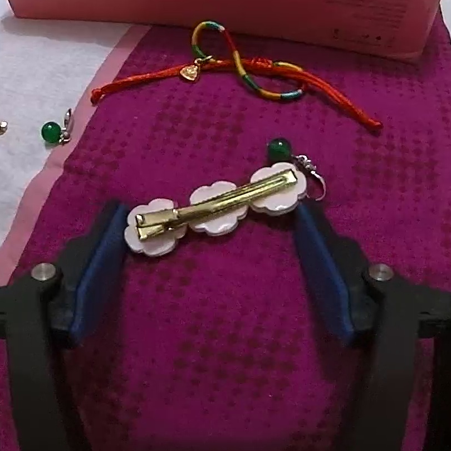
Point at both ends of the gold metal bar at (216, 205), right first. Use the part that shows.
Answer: (296, 176) and (136, 230)
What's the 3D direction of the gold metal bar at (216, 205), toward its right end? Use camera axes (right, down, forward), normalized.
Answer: x=0.94, y=-0.33, z=0.09
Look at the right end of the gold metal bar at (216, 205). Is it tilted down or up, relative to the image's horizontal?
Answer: Up
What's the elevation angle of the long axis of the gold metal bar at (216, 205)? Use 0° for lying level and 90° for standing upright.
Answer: 1°
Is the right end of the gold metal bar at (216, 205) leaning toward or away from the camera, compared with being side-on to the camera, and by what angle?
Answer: Away from the camera by 5°
